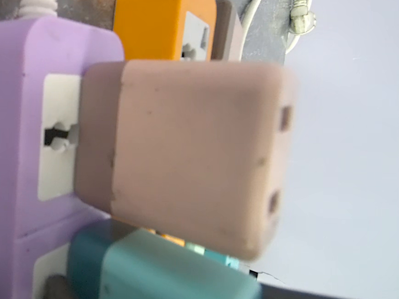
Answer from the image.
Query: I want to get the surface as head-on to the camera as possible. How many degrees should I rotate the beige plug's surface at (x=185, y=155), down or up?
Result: turn it up by 9°
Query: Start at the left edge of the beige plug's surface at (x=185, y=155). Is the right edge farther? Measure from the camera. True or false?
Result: false
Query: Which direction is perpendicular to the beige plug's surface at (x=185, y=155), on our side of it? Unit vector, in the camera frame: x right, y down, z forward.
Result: x=-0.18, y=0.14, z=-0.97
